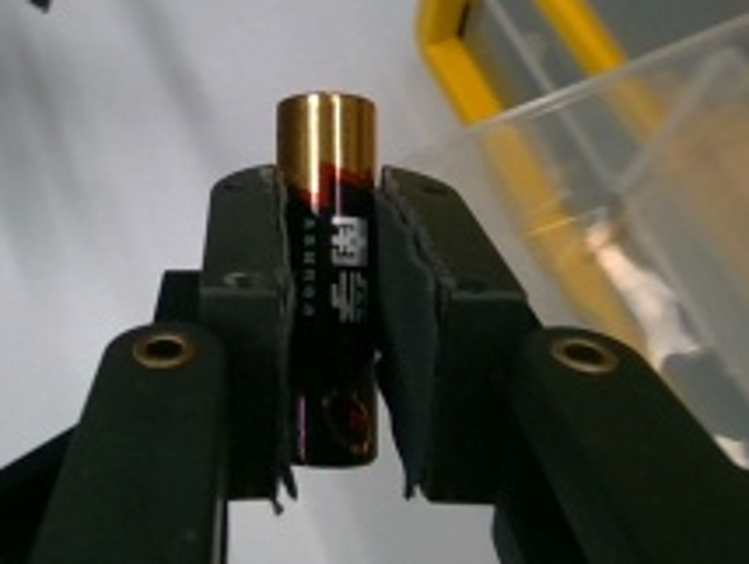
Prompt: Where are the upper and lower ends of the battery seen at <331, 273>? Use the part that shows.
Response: <327, 92> and <335, 464>

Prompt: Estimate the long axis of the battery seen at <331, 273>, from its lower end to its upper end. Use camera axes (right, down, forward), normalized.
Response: [-0.03, -0.97, 0.22]

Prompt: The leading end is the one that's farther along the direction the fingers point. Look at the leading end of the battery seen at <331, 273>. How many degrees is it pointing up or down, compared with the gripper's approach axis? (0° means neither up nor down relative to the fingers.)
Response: up by 51°

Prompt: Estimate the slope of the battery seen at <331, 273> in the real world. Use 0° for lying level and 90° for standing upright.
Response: 5°

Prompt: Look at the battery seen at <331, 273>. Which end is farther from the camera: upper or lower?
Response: upper

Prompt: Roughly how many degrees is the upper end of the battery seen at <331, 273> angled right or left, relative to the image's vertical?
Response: left by 1°

